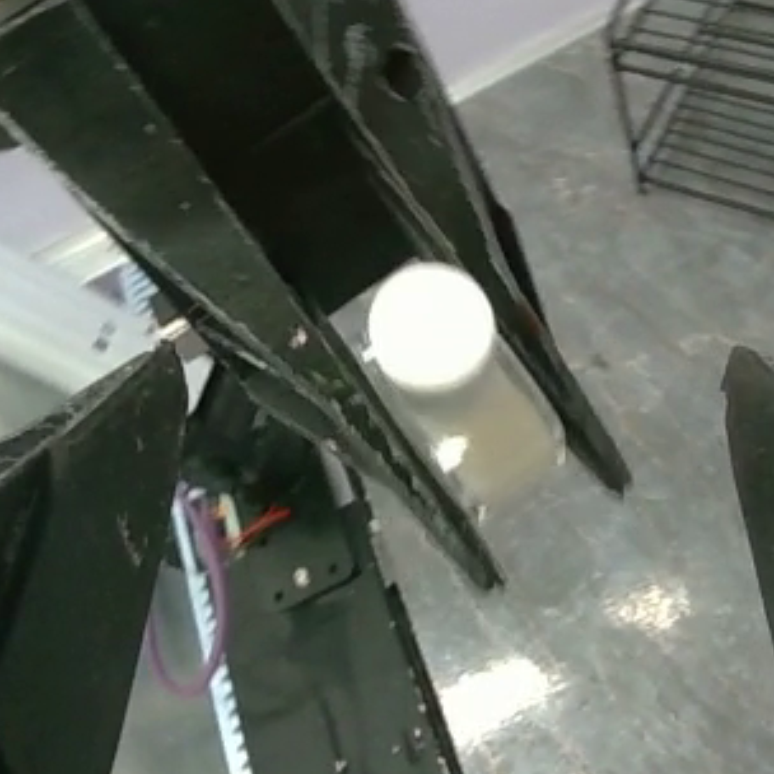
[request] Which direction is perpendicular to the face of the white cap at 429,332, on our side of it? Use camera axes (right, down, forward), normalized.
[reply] [-0.14, -0.56, -0.82]
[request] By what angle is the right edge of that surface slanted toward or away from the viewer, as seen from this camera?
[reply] 7° toward.
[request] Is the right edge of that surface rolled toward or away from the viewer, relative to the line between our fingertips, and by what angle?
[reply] 4° toward.
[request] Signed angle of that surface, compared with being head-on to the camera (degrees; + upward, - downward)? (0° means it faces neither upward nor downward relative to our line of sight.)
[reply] 38
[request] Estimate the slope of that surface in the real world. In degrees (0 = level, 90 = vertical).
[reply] 15°.
